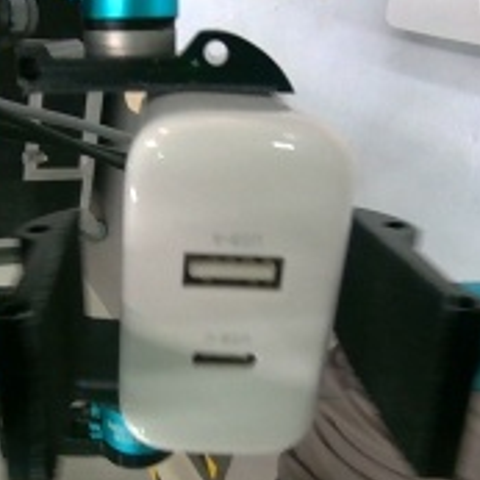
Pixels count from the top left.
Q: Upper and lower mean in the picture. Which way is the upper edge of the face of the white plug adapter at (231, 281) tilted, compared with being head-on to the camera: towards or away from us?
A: towards
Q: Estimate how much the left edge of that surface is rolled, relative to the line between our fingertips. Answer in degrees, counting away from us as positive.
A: 1
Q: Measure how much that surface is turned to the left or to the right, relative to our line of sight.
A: 7° right
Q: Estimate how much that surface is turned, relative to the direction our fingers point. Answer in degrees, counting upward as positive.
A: 0
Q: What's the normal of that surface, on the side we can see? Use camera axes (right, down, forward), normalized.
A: x=0.13, y=0.27, z=-0.95
